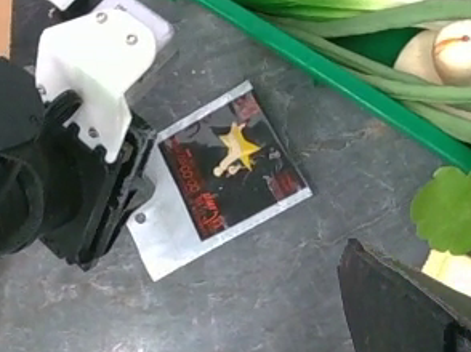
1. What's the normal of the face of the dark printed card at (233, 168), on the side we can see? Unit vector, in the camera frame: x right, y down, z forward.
[-0.18, -0.19, -0.96]
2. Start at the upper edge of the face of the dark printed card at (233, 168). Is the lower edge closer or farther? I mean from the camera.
closer
